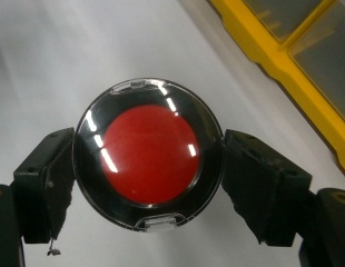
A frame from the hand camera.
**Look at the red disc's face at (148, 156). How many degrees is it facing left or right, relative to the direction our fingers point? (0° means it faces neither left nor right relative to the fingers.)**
left by 1°

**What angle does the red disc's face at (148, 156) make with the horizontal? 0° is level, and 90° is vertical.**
14°

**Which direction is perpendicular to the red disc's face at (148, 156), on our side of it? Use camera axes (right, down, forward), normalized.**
[0.18, -0.06, -0.98]

